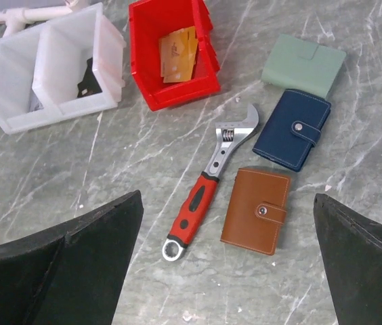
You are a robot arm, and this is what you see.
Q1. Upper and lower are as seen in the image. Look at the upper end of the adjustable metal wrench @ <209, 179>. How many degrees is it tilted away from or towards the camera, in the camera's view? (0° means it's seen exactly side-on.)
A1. away from the camera by 4 degrees

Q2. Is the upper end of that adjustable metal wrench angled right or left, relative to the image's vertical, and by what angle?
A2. right by 27 degrees

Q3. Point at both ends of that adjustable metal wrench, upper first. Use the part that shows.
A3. <248, 102> and <168, 261>

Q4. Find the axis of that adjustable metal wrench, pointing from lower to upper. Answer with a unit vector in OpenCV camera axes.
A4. [0.45, -0.89, 0.08]

